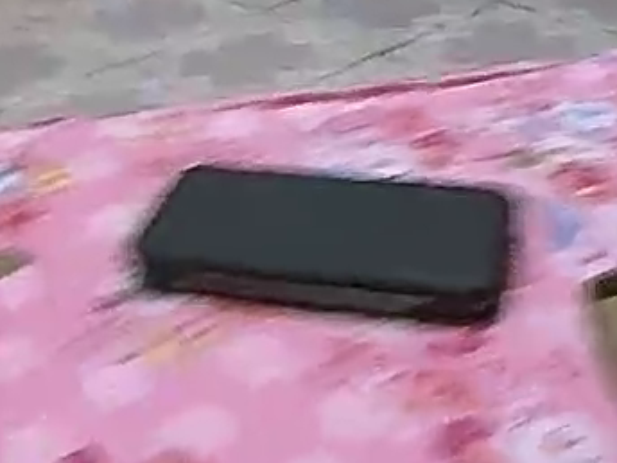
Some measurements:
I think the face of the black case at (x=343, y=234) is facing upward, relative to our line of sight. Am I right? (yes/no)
yes
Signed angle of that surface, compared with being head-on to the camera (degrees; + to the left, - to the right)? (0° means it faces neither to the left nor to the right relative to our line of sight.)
7
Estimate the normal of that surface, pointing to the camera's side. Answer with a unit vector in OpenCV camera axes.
x=-0.09, y=-0.82, z=-0.57
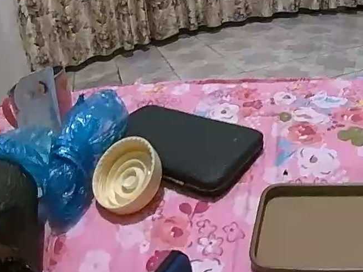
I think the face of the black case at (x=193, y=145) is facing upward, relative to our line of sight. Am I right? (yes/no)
yes
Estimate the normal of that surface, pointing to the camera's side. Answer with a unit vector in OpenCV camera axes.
x=-0.22, y=-0.82, z=-0.52
